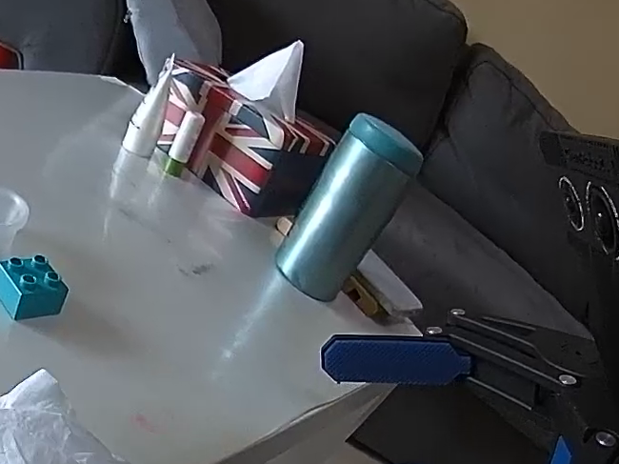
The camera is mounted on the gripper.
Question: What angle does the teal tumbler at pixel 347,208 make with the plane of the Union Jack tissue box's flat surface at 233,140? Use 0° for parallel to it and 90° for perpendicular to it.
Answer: 0 degrees

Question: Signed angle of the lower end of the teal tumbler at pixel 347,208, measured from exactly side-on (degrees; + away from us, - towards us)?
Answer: 16

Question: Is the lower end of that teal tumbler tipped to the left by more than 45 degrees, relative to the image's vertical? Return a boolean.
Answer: False

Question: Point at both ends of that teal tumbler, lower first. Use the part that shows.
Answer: 297,288 and 393,128

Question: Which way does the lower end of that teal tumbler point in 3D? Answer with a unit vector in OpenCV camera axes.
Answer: (-0.50, 0.79, 0.34)

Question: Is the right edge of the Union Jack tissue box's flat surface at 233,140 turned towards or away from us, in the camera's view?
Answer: Towards

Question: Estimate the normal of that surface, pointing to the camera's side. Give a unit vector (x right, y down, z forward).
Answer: (-0.45, 0.09, -0.89)

